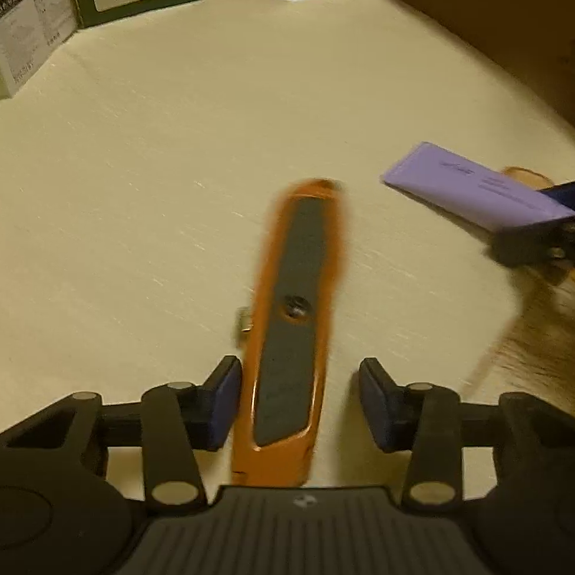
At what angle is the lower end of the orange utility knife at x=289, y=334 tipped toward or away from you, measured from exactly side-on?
34 degrees toward
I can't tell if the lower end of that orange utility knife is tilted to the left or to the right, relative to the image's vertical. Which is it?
left
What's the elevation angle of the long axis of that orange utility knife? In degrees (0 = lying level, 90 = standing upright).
5 degrees
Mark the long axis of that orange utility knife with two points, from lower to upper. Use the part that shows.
x=262, y=489 and x=316, y=178
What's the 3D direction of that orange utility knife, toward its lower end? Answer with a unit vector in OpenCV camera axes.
x=-0.15, y=0.80, z=-0.58
